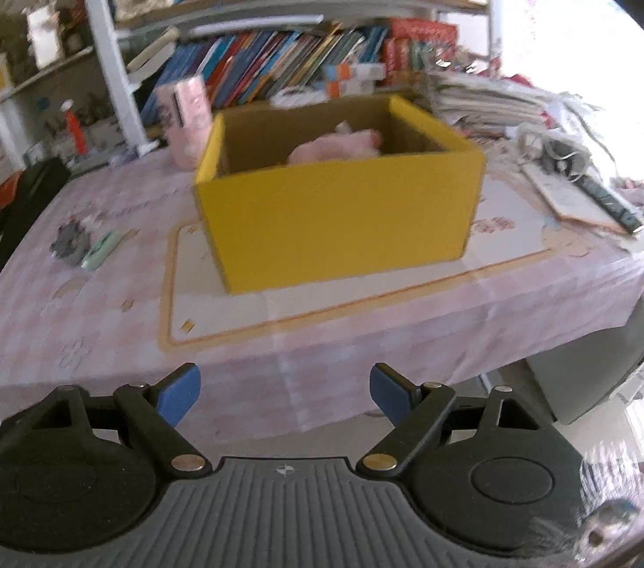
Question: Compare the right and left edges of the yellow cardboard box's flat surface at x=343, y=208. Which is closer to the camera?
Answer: left

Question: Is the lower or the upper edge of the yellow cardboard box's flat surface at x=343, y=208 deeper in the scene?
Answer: lower

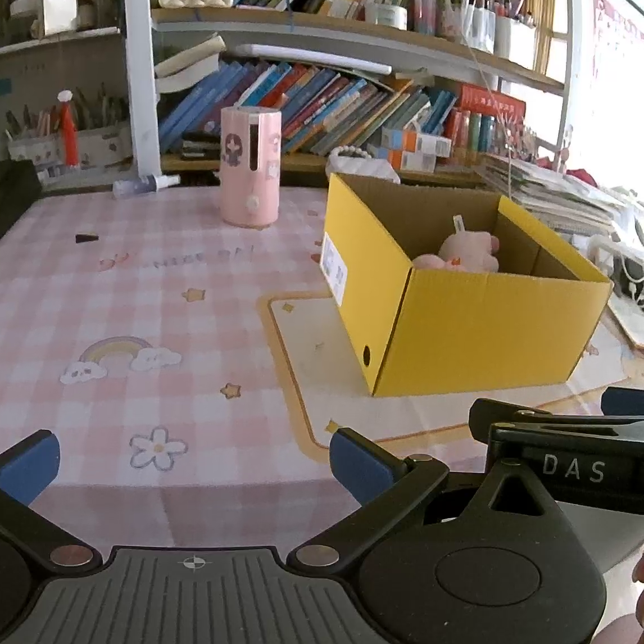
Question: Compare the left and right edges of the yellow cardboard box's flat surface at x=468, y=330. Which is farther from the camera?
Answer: right

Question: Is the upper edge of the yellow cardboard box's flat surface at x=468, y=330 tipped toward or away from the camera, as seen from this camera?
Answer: toward

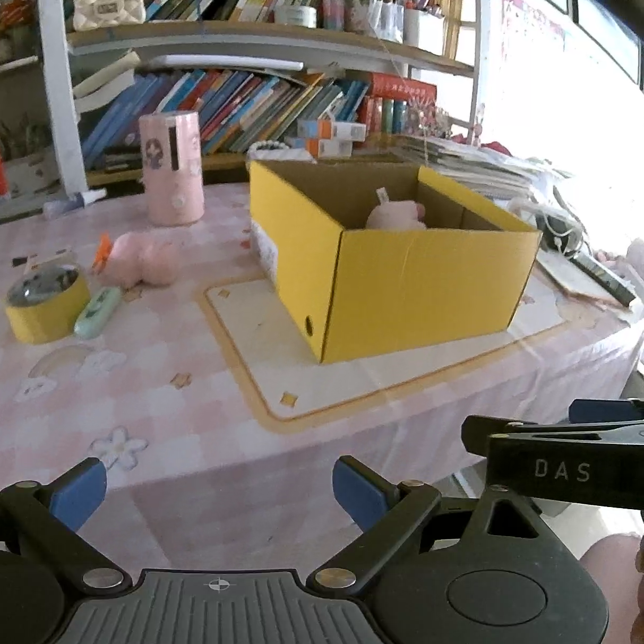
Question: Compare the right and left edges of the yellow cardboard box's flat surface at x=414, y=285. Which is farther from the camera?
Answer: right

